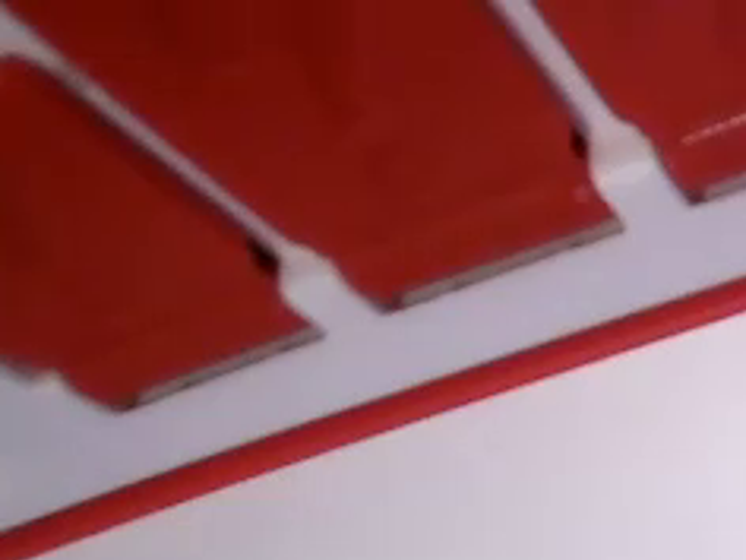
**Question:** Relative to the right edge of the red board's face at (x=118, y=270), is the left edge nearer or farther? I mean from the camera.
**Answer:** farther

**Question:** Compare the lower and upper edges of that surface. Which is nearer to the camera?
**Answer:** the upper edge

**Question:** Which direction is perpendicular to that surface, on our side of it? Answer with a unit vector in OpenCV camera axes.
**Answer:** [-0.08, 0.74, -0.67]

